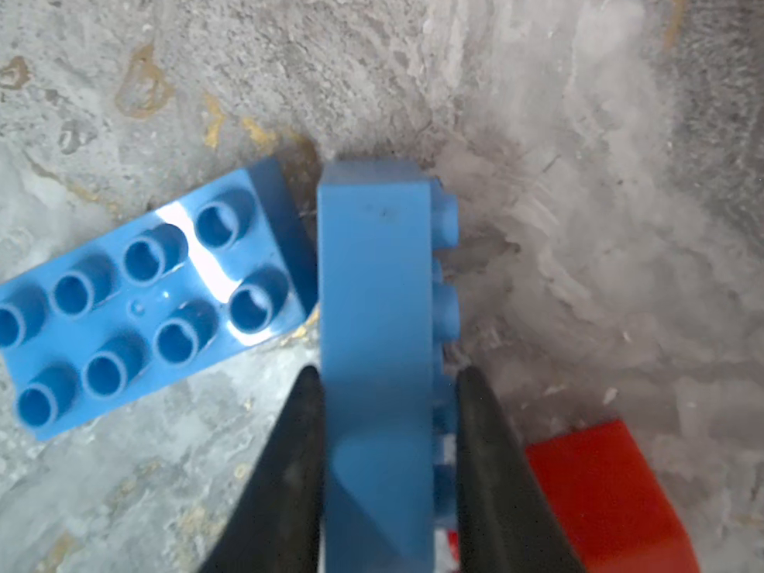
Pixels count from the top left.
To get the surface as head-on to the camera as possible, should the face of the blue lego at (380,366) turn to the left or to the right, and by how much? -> 0 degrees
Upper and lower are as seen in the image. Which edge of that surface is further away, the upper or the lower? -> The lower edge
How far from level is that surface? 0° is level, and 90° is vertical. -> 8 degrees
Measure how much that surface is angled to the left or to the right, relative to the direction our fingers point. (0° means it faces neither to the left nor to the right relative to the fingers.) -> 1 degree to the right
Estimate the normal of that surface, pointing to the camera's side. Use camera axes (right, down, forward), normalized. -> [0.00, 0.25, -0.97]
